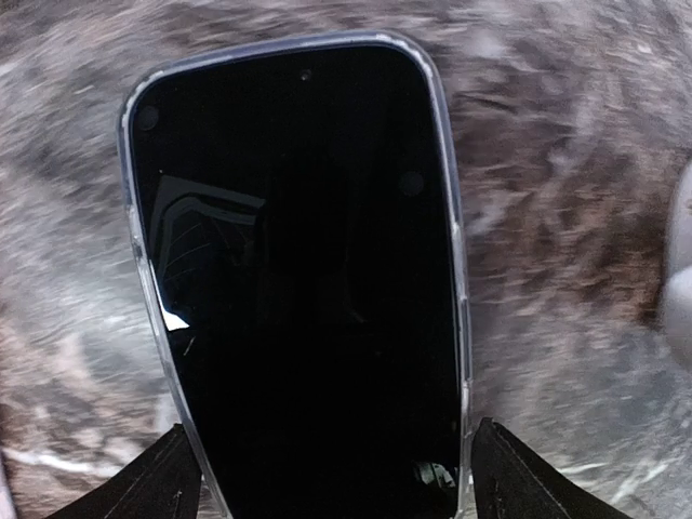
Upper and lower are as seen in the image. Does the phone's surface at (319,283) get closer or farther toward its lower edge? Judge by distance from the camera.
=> Farther.
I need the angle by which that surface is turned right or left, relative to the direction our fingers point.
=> Right by 5°.
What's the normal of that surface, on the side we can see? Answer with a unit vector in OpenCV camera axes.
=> x=0.11, y=0.14, z=-0.98
